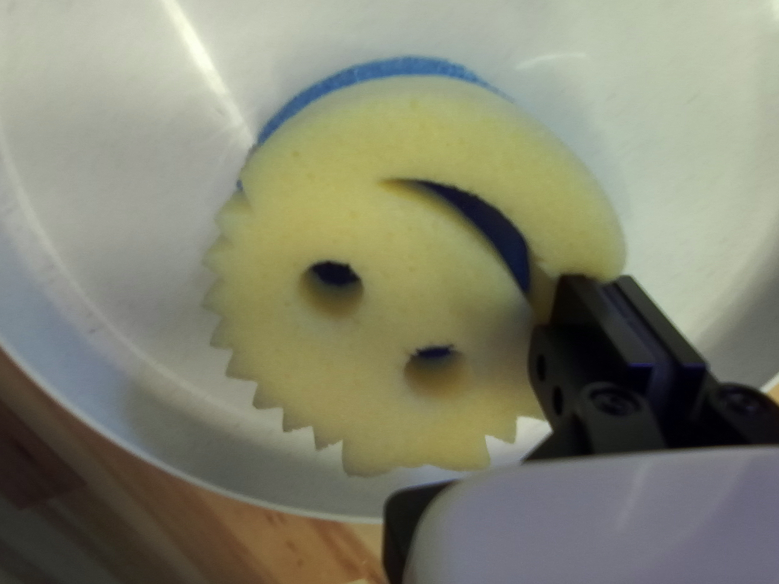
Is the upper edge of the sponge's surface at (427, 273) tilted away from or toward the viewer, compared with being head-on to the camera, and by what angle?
27 degrees toward the viewer
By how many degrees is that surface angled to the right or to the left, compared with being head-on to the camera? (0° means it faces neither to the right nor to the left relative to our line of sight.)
1 degree to the left
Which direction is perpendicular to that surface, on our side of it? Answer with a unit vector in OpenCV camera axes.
[-0.07, 0.47, -0.88]
